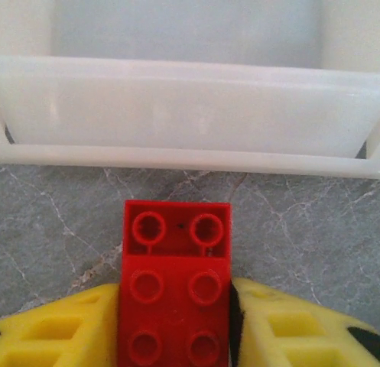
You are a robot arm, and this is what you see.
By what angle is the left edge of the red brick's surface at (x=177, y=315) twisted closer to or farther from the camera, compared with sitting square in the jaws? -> closer by 2 degrees
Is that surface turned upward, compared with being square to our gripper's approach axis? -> yes
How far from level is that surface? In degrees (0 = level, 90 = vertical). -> 1 degree
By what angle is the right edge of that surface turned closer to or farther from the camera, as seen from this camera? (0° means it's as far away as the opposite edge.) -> farther by 1 degree
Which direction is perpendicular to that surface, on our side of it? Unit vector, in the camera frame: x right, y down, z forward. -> (0.07, -0.08, -0.99)
